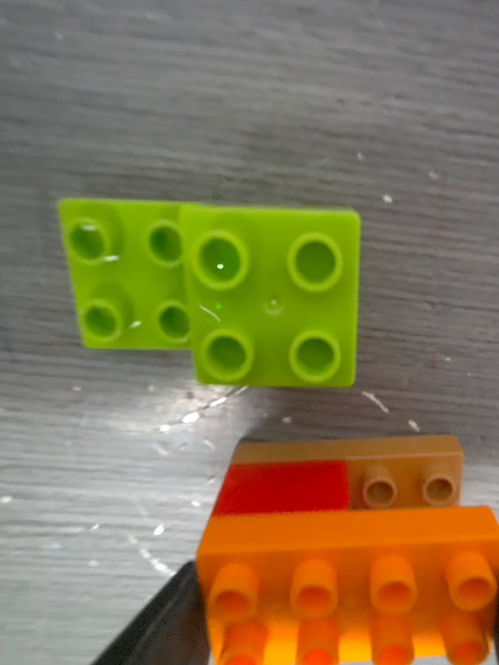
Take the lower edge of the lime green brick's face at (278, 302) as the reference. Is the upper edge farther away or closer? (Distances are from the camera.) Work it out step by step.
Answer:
Normal (right, down, forward): x=-0.27, y=0.28, z=-0.92
Result: closer
